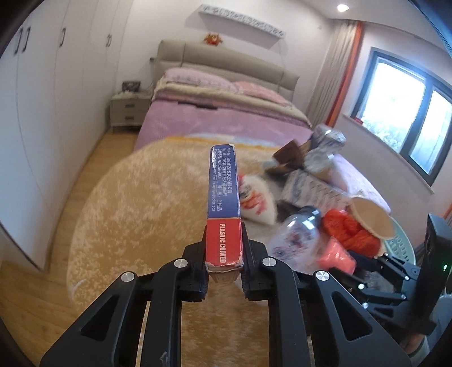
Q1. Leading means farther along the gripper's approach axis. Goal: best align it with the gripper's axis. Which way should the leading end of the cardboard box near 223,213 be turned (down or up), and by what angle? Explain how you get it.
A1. Ends: upper 222,144; lower 224,282
Axis, lower to upper (right, down, forward): x=-0.02, y=-0.83, z=0.56
Fingers: x=-0.01, y=-0.25, z=0.97
Result: Turn it 42° down.

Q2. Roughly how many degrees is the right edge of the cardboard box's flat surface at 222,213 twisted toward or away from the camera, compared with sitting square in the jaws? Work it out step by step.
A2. Normal (right, down, forward): x=-0.10, y=-0.56, z=-0.82
Line between the fingertips: x=1.00, y=0.01, z=0.01
Result: 7° toward.

